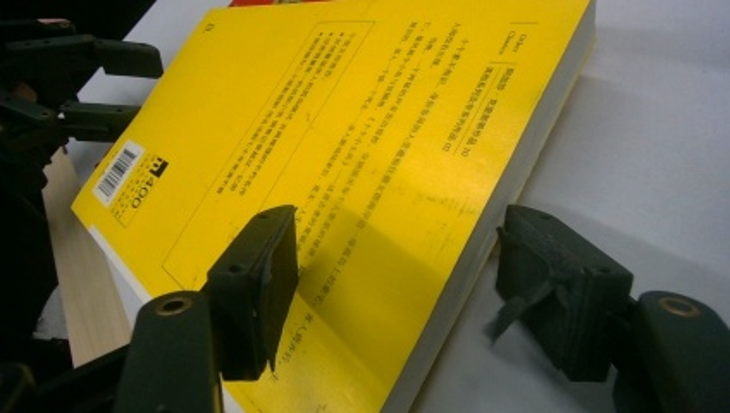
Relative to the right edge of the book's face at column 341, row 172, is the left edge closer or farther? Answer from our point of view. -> Farther
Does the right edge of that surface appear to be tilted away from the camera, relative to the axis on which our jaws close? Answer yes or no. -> No
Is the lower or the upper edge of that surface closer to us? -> The lower edge
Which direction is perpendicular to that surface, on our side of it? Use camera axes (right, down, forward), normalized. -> [-0.46, -0.37, -0.81]
